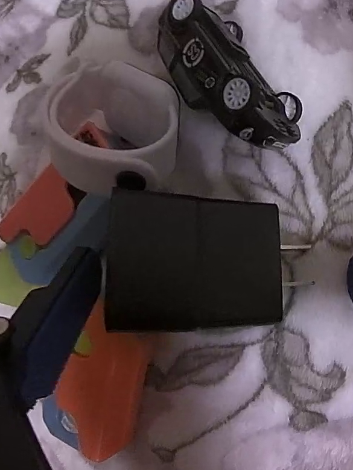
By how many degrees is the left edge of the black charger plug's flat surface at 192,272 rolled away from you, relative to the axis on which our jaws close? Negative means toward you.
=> -13
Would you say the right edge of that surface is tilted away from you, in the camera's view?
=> Yes.
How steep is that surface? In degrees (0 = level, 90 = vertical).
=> 31 deg.
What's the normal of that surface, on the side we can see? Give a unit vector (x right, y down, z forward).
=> [0.12, -0.16, -0.98]
